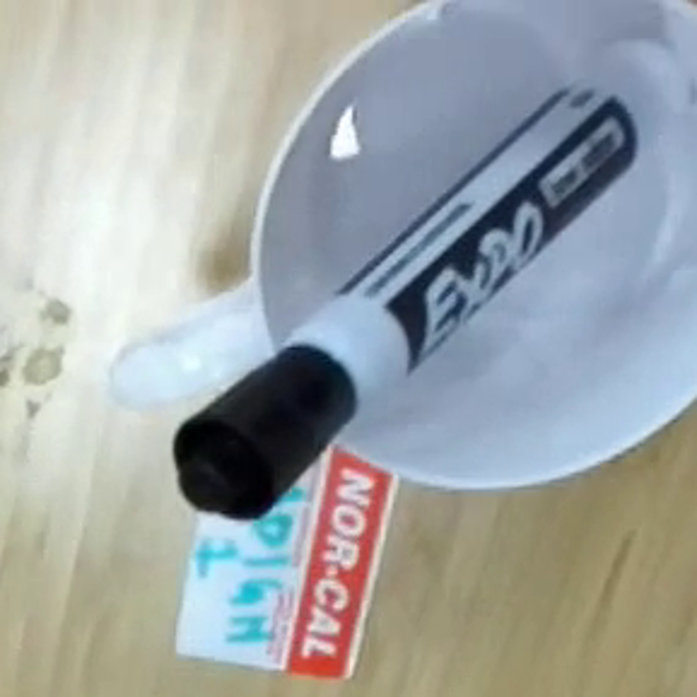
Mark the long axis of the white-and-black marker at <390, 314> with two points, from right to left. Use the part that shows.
<620, 102> and <188, 500>

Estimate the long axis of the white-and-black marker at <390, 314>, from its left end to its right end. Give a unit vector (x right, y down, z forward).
x=0.57, y=-0.53, z=0.63

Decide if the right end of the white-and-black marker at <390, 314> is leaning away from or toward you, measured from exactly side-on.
away from me

